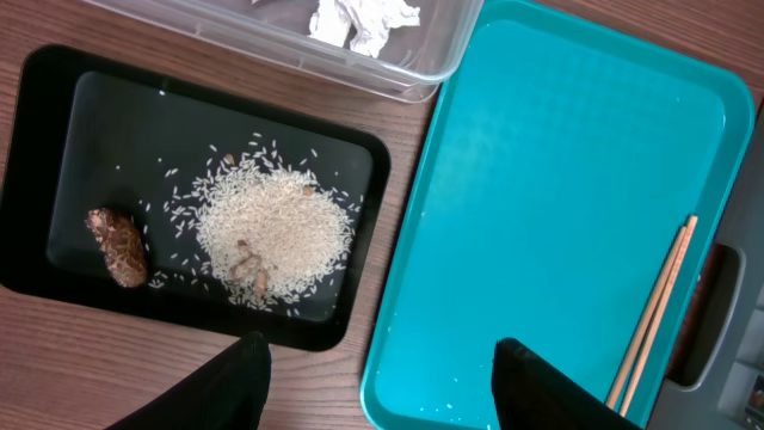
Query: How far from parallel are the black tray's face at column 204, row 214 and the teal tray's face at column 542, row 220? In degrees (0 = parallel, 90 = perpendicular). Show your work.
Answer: Normal (right, down, forward): x=0.11, y=0.13, z=-0.99
Other normal: x=0.11, y=0.14, z=-0.98
Result: 0 degrees
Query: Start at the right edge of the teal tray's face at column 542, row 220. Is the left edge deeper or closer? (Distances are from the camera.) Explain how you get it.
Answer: Normal (right, down, forward): x=0.11, y=0.14, z=-0.98
Result: Closer
